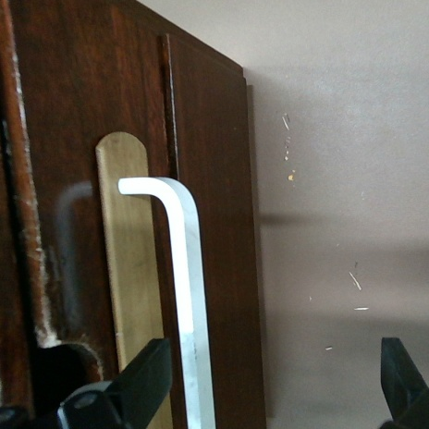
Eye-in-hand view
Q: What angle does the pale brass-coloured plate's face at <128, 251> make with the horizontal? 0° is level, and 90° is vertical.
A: 90°.
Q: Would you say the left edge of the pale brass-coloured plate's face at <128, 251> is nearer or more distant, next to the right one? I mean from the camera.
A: Nearer.
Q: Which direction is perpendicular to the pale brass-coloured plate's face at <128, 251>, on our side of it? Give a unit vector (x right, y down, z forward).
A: x=0.86, y=-0.03, z=-0.51
